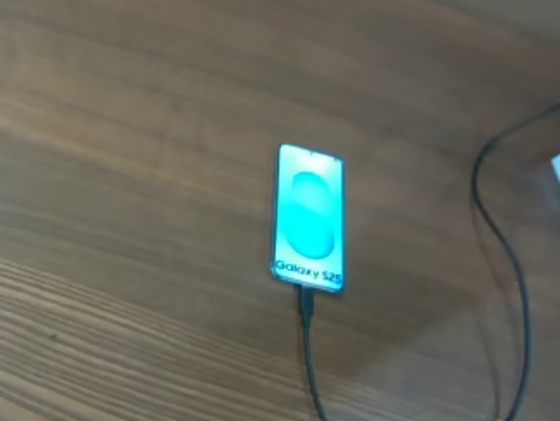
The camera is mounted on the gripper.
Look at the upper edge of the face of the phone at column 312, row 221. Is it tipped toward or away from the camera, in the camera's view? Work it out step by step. Normal (right, down, forward): [0.49, -0.44, -0.76]
Result: Away from the camera
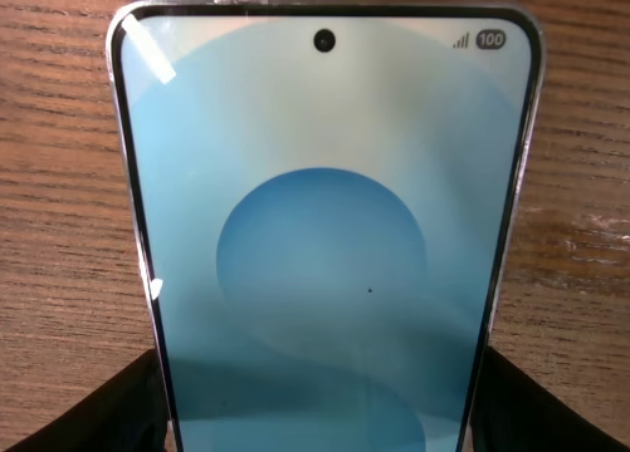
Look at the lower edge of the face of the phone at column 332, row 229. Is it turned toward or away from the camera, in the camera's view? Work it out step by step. Normal (right, down, forward): [0.04, 0.33, -0.94]
Result: Away from the camera
